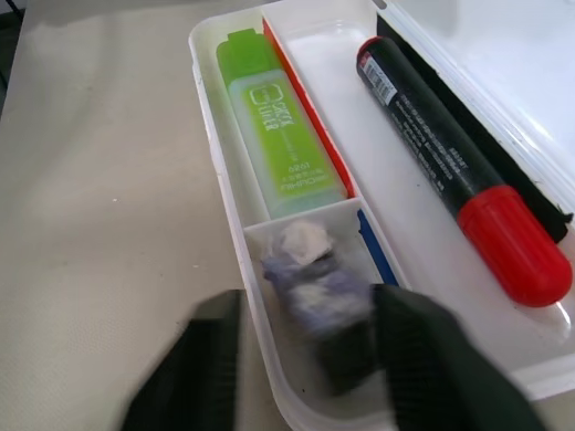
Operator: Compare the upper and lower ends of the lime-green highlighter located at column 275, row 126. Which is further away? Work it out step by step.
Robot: Ends: upper column 236, row 30; lower column 310, row 213
Axis, lower to upper (right, down, forward): x=-0.26, y=-0.72, z=0.64
Result: The upper end.
